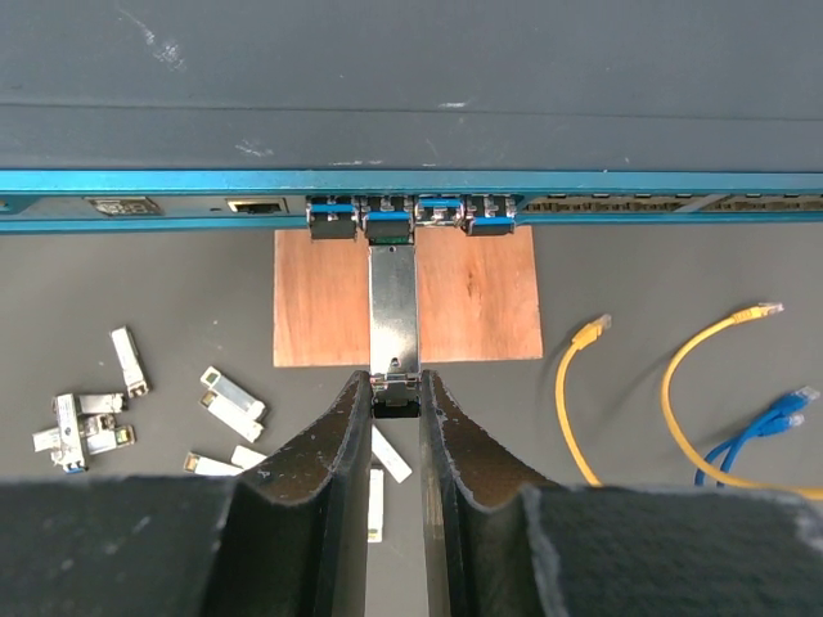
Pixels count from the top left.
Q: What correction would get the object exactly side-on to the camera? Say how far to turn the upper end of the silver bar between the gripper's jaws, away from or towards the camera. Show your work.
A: Ends: upper <392, 245>; lower <395, 405>
Axis, lower to upper (right, down, forward): (-0.02, -1.00, 0.05)
Result: Turn it 1 deg towards the camera
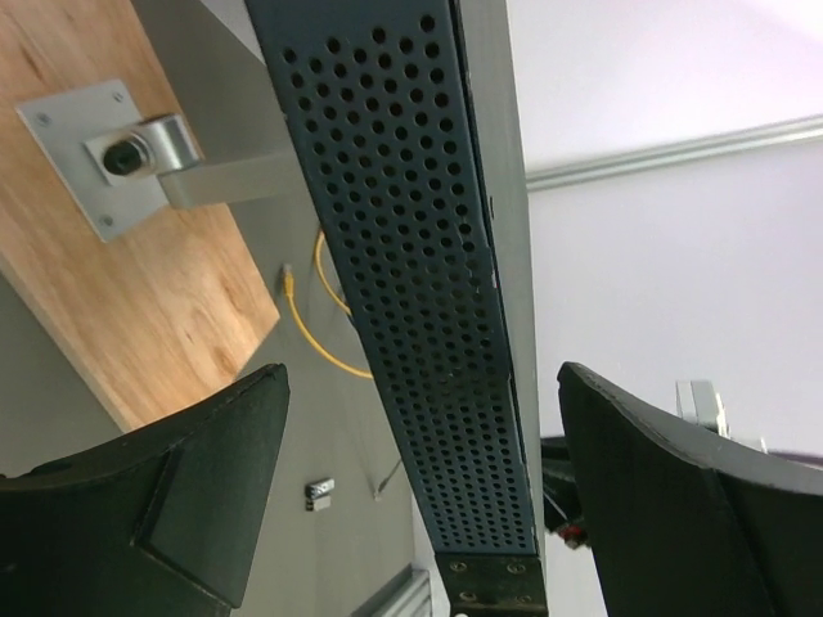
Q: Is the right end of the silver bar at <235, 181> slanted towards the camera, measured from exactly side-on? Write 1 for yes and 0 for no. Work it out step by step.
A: Ends: right <302, 170>; left <163, 193>
Axis, left to right (right, down, forward): (0.97, -0.08, -0.25)
Result: 1
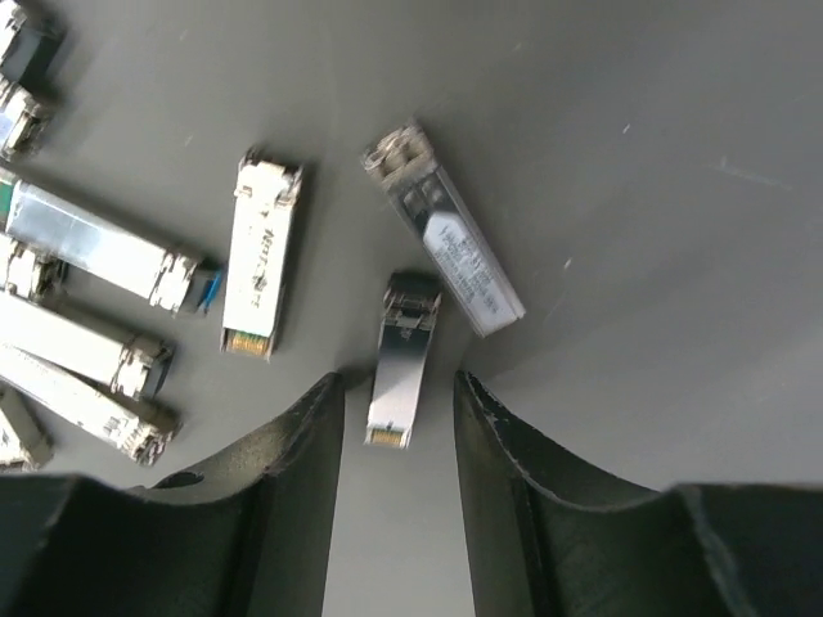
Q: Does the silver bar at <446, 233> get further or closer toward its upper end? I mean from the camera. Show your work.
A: Ends: upper <384, 137>; lower <506, 326>
Axis, lower to upper (right, down, forward): (-0.54, -0.74, -0.39)
Result: Closer
